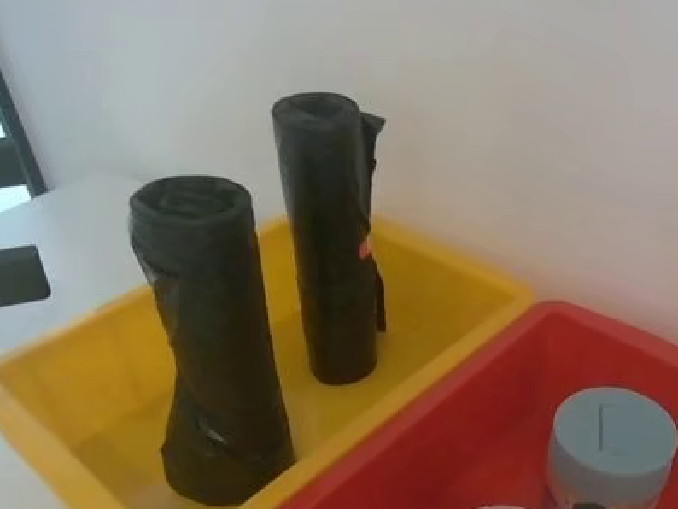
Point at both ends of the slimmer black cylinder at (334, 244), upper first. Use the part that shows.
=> (321, 93) and (347, 383)
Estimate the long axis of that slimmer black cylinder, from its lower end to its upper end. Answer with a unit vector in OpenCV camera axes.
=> (-0.07, -0.85, -0.52)
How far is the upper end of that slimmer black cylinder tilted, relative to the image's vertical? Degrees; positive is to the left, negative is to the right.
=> 5
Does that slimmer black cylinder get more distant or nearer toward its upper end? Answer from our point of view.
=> nearer
